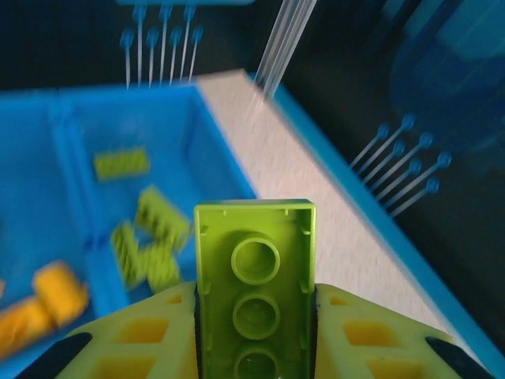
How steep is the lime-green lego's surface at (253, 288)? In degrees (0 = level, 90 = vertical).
40 degrees.
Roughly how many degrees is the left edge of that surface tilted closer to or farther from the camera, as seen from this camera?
2 degrees closer to the camera.
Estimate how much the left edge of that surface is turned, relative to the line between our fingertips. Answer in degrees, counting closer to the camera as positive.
3
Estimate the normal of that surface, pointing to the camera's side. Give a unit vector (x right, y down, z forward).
[0.03, 0.03, -1.00]
